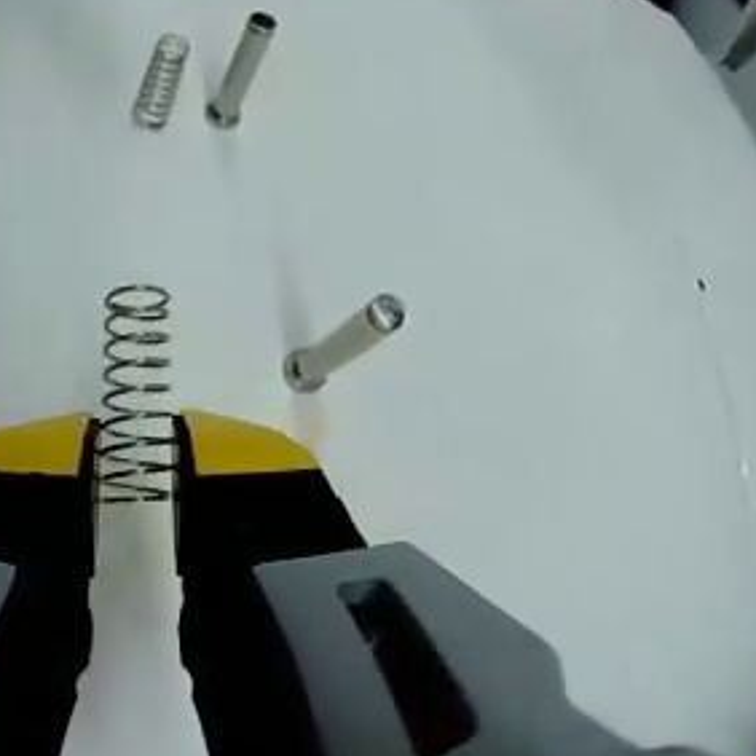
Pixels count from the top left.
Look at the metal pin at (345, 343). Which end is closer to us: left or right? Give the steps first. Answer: Ends: right (400, 301); left (288, 383)
Axis, left to right (right, down, forward): [0.53, -0.29, -0.80]
Result: Right
